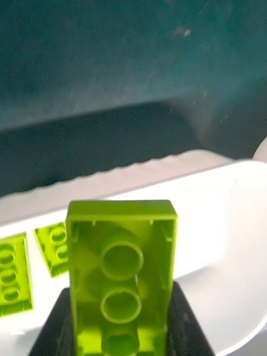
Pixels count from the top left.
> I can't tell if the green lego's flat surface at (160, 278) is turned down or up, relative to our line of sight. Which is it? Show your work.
Normal (right, down, forward): [0.10, 0.34, -0.94]
Result: Down.
